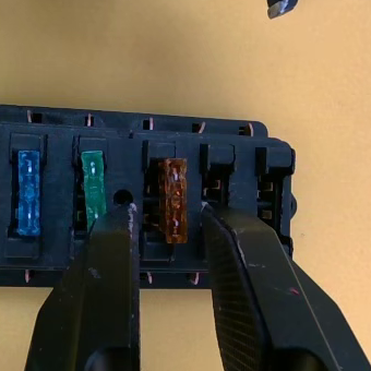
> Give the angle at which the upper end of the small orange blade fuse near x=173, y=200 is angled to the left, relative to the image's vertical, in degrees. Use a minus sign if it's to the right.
1
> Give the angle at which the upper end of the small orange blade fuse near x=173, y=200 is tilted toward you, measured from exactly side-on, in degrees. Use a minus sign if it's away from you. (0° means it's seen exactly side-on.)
-6
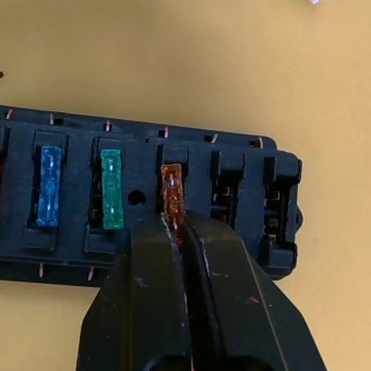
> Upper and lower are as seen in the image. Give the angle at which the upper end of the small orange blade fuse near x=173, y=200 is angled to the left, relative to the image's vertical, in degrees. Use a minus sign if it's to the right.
5
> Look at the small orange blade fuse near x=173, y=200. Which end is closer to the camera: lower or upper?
lower
